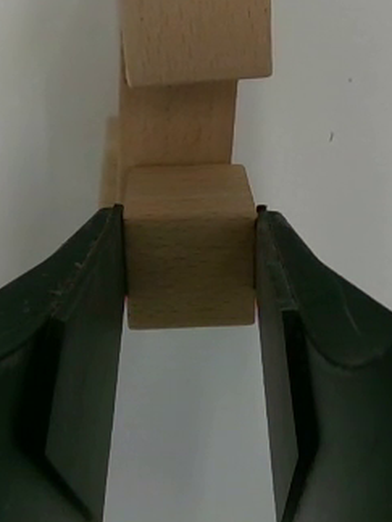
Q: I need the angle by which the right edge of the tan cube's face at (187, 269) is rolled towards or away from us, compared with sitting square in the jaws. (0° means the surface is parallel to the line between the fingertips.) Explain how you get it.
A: Normal (right, down, forward): x=0.06, y=0.50, z=-0.86
Line between the fingertips: x=1.00, y=-0.01, z=-0.04
Result: Away by 5 deg.
